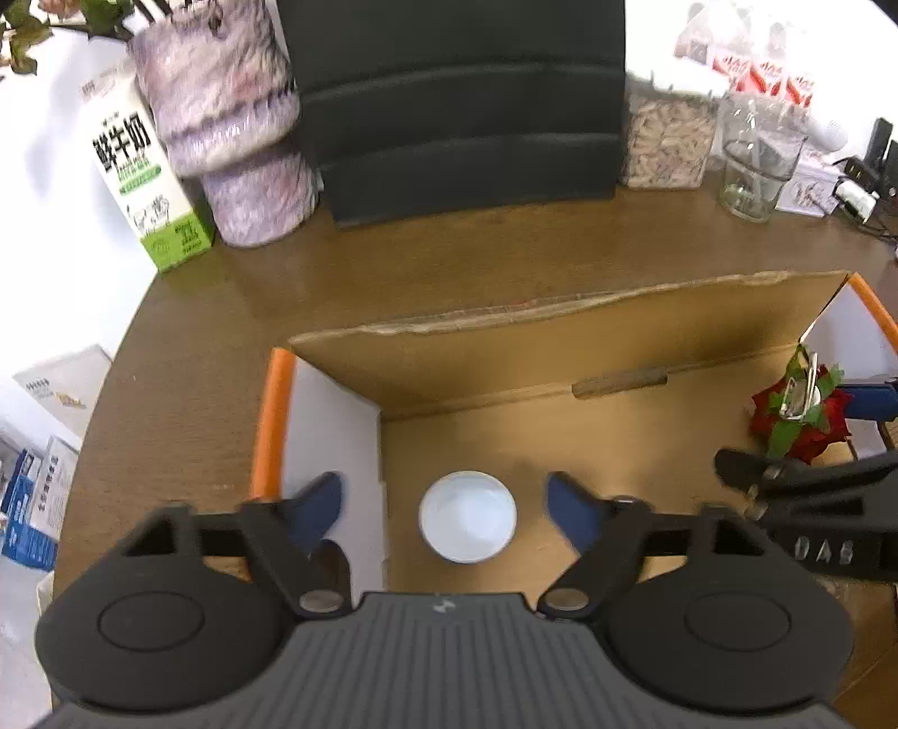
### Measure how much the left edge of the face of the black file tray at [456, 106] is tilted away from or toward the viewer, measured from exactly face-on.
Toward by 3°

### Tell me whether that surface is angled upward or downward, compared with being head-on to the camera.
Down

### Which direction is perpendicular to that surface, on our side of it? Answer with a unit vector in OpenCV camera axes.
x=0.04, y=0.74, z=-0.67

